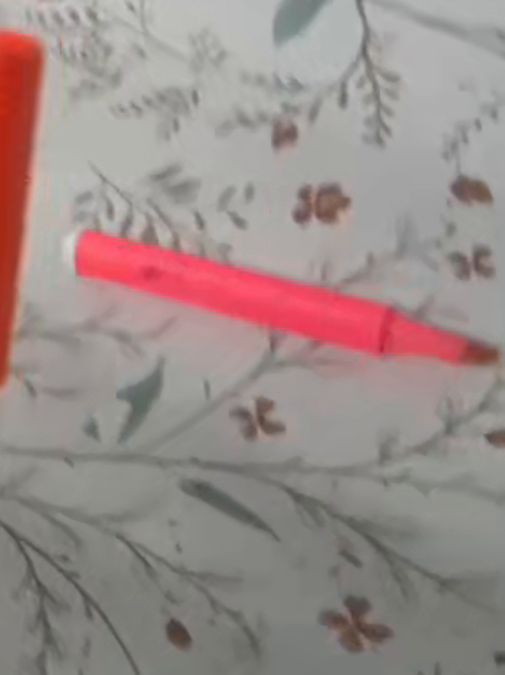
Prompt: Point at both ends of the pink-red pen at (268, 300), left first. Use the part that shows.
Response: (74, 250) and (496, 359)

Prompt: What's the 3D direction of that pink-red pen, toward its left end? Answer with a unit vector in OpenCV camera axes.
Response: (-0.92, -0.25, 0.30)

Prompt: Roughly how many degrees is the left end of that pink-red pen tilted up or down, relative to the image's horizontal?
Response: 14 degrees up.

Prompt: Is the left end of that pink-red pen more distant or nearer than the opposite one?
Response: More distant.

